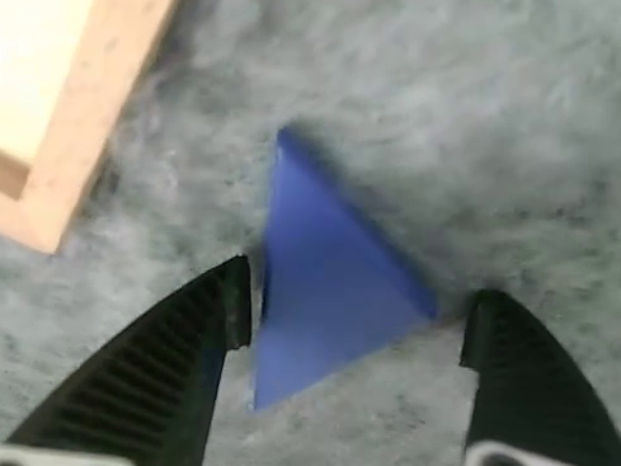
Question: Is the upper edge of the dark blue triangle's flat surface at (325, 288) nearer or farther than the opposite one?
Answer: Nearer

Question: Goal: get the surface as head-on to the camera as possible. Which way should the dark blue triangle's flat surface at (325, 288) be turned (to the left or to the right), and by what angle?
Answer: Turn it 5° right

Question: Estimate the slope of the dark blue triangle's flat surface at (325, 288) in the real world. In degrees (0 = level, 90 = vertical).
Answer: 1°

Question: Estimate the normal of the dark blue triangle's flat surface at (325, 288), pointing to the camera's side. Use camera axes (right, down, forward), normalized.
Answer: [-0.09, 0.57, -0.82]

